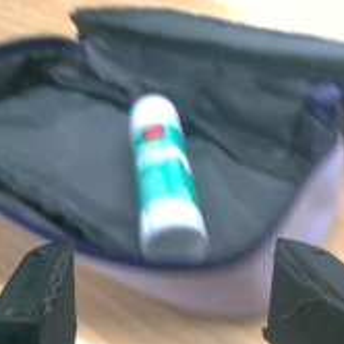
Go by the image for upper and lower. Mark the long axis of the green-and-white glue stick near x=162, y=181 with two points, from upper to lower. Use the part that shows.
x=149, y=93 and x=174, y=266

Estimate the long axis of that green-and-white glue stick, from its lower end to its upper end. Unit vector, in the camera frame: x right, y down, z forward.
(-0.11, -0.59, 0.80)

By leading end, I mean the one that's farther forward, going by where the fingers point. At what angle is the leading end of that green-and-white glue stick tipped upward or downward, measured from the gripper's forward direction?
28° upward

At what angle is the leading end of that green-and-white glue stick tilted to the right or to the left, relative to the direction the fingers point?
3° to the left

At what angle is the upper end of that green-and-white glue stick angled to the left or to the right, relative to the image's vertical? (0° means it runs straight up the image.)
8° to the left

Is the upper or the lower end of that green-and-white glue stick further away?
The upper end

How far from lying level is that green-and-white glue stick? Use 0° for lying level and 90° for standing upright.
2°

